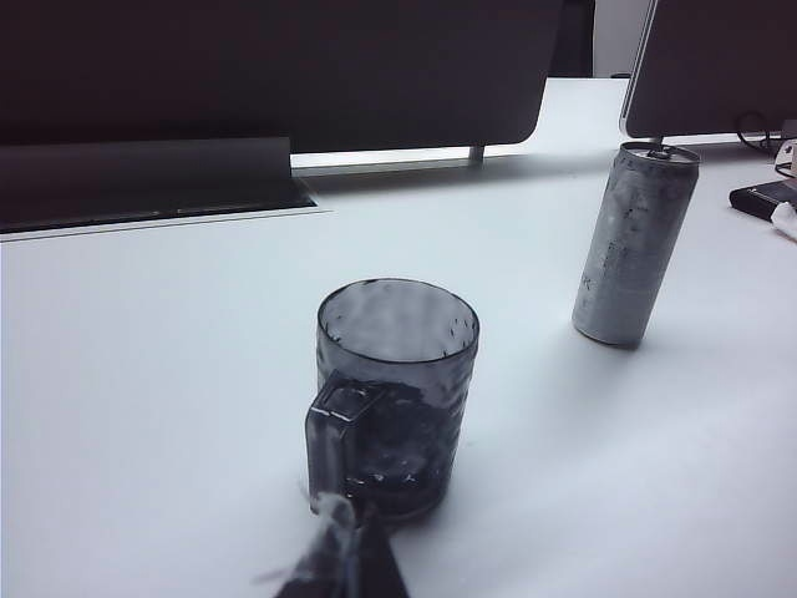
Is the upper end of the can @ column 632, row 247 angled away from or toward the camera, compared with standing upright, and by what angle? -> toward by 2 degrees
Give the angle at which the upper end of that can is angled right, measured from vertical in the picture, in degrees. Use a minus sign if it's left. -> 16
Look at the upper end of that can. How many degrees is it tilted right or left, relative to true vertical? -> left by 2 degrees
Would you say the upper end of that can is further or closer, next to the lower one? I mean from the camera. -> closer
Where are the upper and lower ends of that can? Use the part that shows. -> column 661, row 144 and column 606, row 343
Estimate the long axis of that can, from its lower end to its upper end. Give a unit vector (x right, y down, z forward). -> [0.04, -0.86, -0.51]
